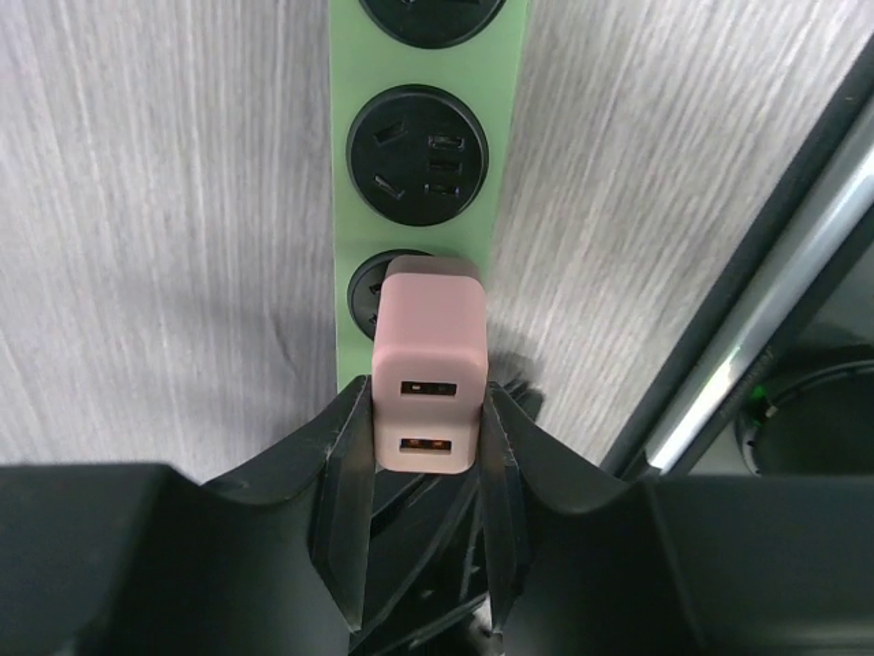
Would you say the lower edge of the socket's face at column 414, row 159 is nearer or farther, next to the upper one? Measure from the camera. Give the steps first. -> Normal (right, down, forward): x=-0.08, y=0.59, z=-0.80
Result: farther
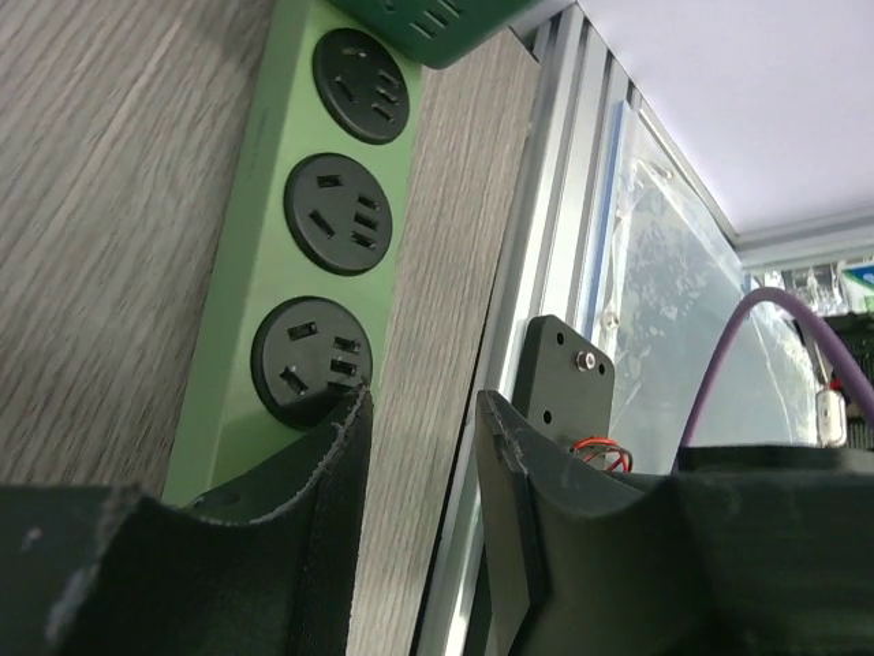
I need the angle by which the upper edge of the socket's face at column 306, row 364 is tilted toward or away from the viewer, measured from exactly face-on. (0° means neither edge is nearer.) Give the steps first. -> Normal (right, down, forward): x=0.67, y=-0.12, z=-0.74
Result: 4 degrees away from the viewer
